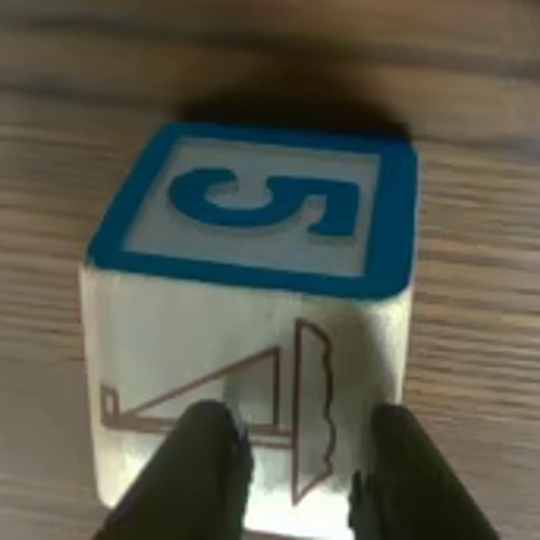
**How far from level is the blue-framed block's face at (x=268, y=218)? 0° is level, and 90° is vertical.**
87°

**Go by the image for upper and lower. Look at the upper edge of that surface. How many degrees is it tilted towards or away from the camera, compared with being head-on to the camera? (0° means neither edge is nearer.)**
away by 54°

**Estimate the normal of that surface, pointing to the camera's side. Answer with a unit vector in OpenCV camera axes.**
x=0.02, y=-0.78, z=-0.62

